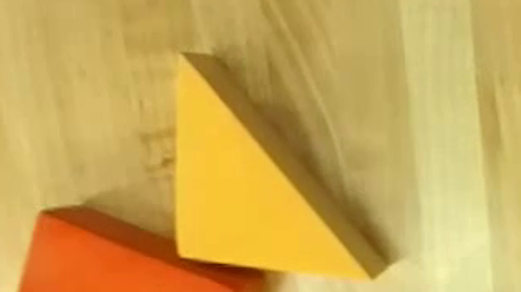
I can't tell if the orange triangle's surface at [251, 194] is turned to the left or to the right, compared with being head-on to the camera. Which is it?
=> Left.
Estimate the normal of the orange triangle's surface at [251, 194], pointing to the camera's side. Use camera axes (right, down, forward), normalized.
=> [-0.19, -0.03, -0.98]
